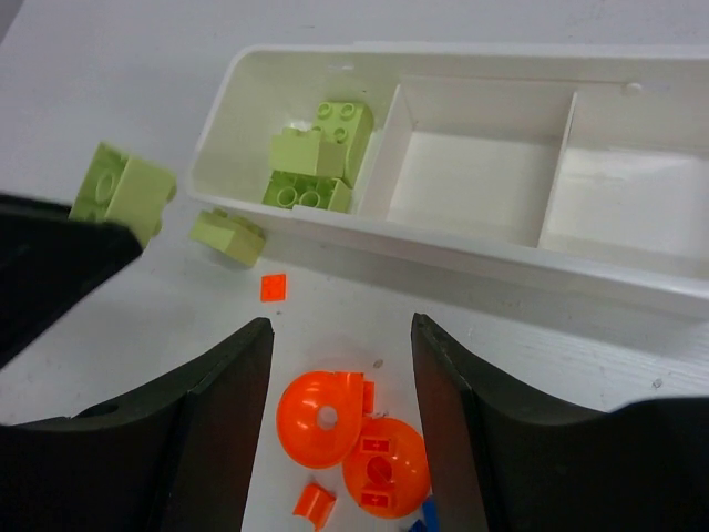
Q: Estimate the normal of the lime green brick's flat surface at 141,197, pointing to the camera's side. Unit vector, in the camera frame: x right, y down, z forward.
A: (0.61, 0.40, -0.68)
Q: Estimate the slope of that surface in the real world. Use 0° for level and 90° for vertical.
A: 73 deg
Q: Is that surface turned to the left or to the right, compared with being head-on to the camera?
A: Right
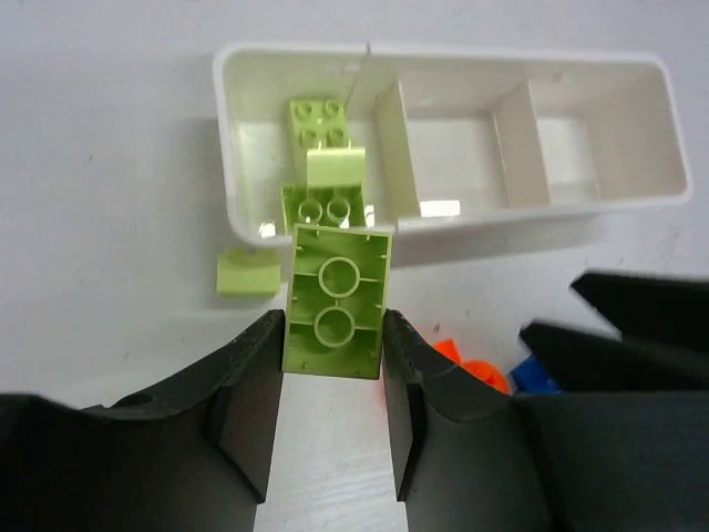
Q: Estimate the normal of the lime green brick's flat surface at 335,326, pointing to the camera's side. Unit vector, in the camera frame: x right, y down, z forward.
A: (0.09, -0.04, -1.00)
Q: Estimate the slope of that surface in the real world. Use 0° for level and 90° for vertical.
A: 11 deg
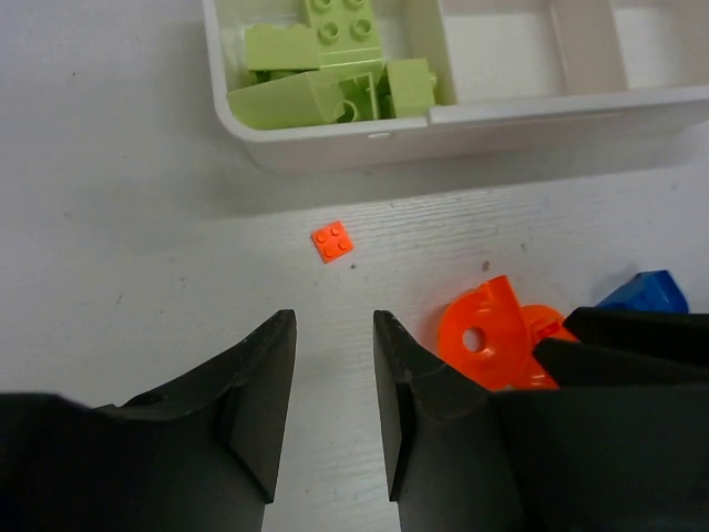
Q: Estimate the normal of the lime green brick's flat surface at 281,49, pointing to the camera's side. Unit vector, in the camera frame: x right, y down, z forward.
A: (0.12, -0.18, -0.98)
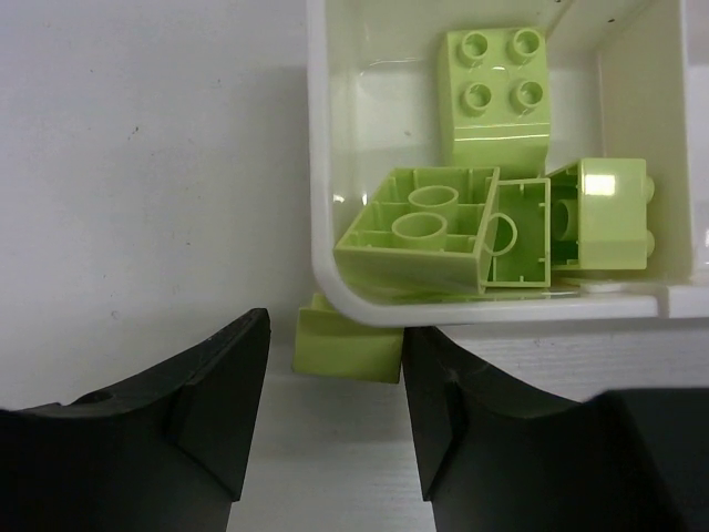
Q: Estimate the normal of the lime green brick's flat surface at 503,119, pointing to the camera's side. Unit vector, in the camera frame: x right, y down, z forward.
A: (-0.04, -0.02, -1.00)
